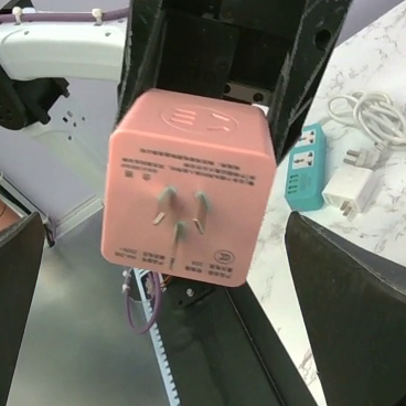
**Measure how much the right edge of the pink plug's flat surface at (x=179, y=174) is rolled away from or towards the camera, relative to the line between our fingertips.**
8° towards the camera

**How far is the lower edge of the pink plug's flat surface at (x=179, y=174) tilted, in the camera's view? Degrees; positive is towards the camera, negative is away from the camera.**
-26

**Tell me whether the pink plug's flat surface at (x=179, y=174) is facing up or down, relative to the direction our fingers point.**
up

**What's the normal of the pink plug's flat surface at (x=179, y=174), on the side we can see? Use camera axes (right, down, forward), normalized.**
x=-0.06, y=0.49, z=-0.87

